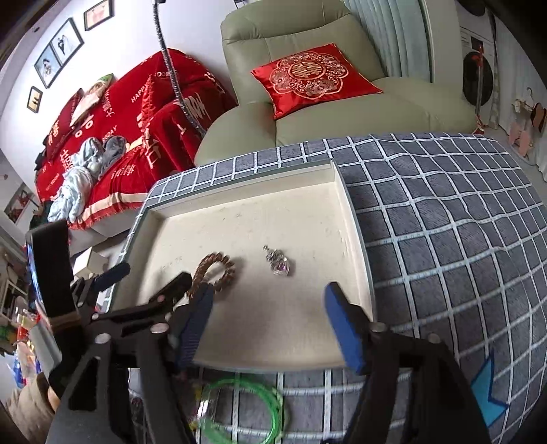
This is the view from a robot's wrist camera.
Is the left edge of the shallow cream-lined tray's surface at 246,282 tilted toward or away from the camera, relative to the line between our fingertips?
away
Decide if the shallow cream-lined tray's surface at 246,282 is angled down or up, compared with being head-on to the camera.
up
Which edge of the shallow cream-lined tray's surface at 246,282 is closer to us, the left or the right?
right
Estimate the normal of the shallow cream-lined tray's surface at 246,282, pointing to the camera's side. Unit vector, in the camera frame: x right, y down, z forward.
x=-0.27, y=-0.61, z=-0.75
